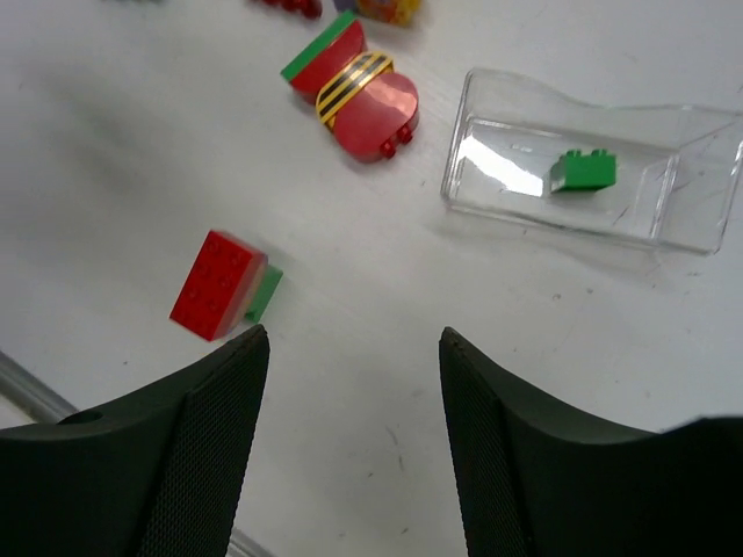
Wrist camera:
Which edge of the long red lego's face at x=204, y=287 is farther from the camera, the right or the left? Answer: the left edge
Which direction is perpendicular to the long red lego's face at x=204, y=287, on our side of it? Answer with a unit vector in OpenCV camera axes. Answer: x=-0.10, y=0.05, z=-0.99
